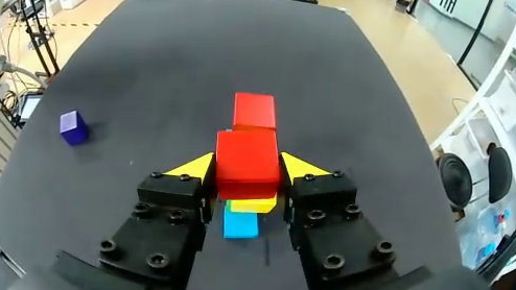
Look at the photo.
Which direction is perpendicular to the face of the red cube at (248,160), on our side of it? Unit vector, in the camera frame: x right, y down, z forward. x=0.03, y=-0.54, z=-0.84
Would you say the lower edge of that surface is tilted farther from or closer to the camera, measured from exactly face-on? closer to the camera
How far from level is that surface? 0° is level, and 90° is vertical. 7°
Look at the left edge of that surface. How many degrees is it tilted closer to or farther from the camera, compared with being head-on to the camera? 0°
